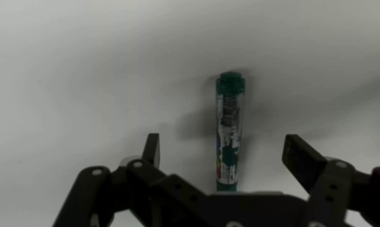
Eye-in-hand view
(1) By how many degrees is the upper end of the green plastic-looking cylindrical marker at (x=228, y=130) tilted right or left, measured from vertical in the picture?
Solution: 2 deg right.
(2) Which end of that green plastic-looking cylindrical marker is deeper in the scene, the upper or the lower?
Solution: Lower.
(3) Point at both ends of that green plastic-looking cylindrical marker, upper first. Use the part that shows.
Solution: (x=231, y=71) and (x=226, y=191)
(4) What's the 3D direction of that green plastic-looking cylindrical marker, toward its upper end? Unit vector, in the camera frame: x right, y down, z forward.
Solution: [-0.03, -0.91, -0.40]
